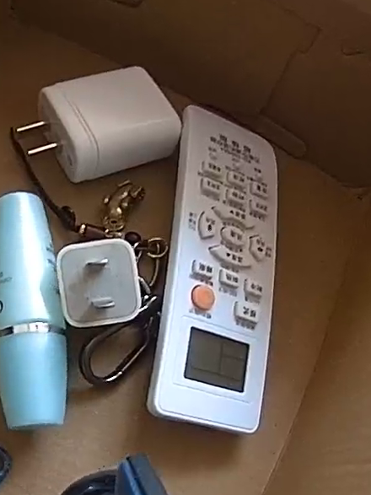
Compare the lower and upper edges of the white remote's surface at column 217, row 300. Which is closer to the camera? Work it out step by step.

Normal (right, down, forward): (0.50, -0.30, -0.81)
Result: Lower

